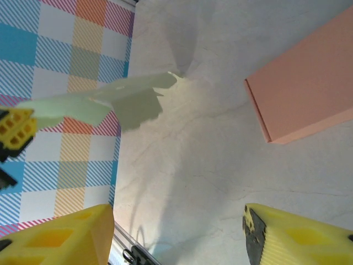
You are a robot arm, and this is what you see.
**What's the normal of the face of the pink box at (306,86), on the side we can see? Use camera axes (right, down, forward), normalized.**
x=-0.75, y=-0.07, z=-0.66

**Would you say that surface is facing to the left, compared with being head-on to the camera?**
yes

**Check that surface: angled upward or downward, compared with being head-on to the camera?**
up

